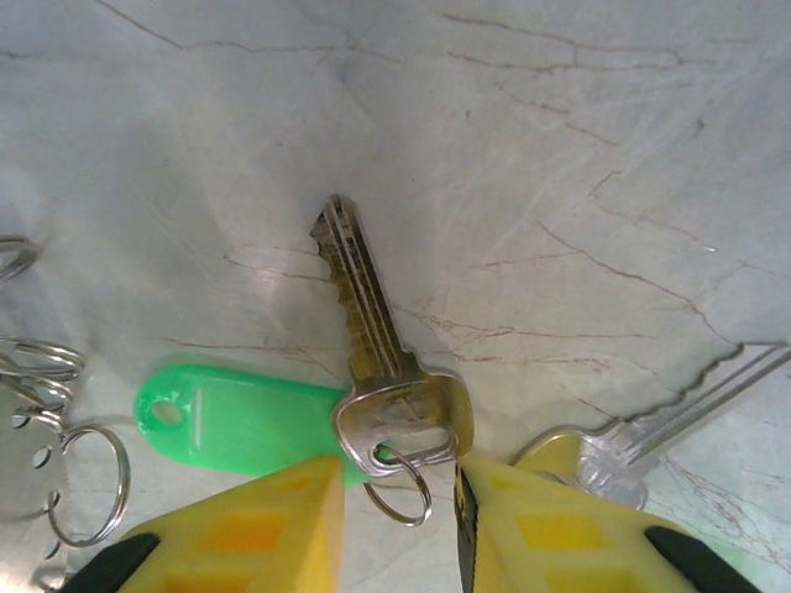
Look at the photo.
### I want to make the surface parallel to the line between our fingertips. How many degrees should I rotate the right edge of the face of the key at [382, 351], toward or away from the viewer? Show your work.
Normal (right, down, forward): (-0.08, 0.39, -0.92)
Line between the fingertips: (1.00, -0.01, 0.00)
Result: Turn it 5 degrees away from the viewer

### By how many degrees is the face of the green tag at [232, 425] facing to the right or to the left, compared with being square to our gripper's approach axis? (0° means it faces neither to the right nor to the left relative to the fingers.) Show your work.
Normal (right, down, forward): (-0.10, 0.39, -0.92)
Fingers: (-0.01, -0.44, 0.90)
Result: 6 degrees to the left

